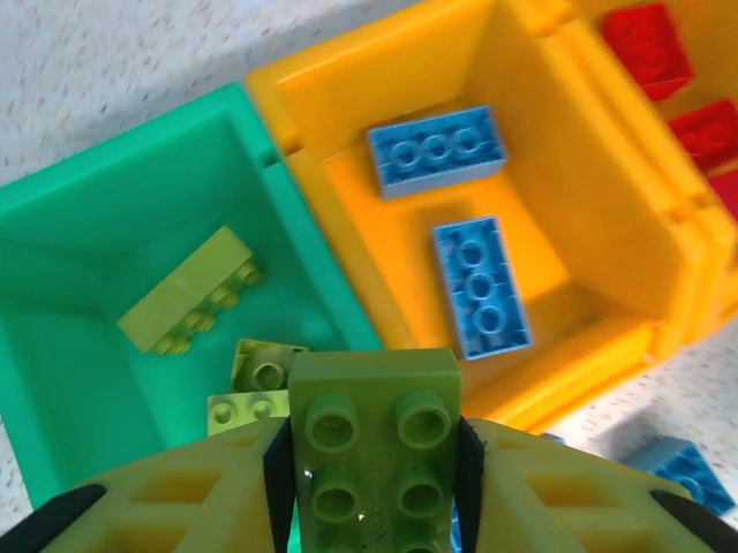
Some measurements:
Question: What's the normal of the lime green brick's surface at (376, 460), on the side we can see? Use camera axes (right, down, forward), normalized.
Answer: (0.01, 0.26, -0.96)

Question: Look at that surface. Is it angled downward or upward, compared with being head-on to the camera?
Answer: down

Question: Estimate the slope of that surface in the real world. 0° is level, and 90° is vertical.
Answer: 28°

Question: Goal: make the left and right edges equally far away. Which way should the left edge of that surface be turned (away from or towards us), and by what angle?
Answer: turn it 1° away from us

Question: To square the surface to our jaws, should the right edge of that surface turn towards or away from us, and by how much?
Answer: turn it 1° towards us

